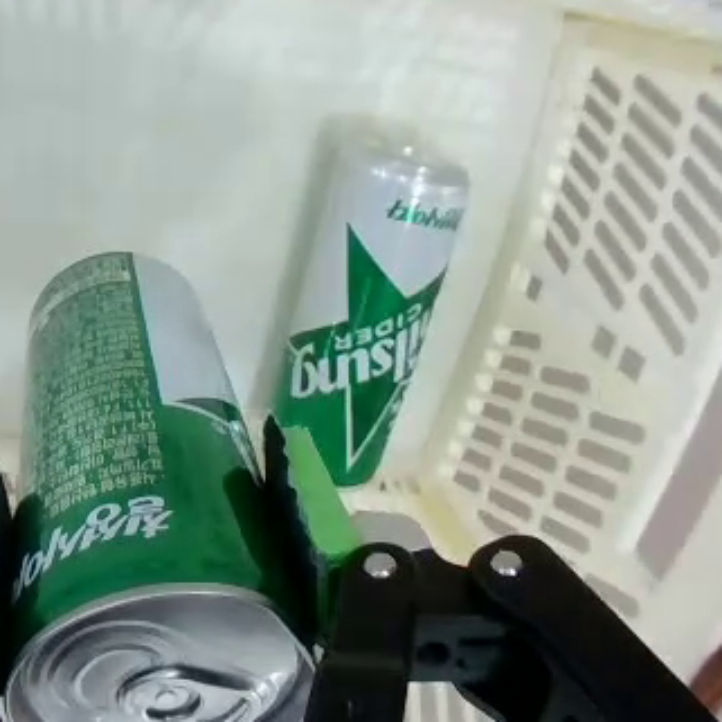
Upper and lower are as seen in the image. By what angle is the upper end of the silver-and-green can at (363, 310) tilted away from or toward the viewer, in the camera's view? 19 degrees toward.
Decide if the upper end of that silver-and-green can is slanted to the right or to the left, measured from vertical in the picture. Right.
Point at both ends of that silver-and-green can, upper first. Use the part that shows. (397, 138) and (321, 480)
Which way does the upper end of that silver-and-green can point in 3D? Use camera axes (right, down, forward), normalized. (0.22, -0.90, -0.37)
